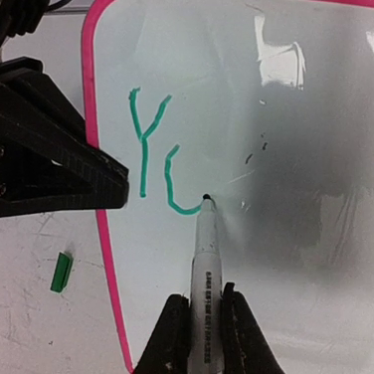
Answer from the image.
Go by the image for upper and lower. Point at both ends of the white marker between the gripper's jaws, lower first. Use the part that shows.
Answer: (206, 373) and (207, 195)
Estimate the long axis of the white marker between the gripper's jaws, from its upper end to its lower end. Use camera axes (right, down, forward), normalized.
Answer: [-0.05, 0.54, -0.84]
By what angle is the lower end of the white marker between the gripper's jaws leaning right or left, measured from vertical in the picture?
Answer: 0°
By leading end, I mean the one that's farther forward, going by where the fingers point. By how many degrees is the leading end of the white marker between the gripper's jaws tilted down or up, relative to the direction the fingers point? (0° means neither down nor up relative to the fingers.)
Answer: down by 2°
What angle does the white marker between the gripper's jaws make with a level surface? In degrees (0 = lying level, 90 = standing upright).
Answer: 29°
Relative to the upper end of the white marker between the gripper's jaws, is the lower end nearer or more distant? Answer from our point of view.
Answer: nearer
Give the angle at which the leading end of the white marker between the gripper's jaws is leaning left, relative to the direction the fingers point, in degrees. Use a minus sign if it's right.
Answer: -1
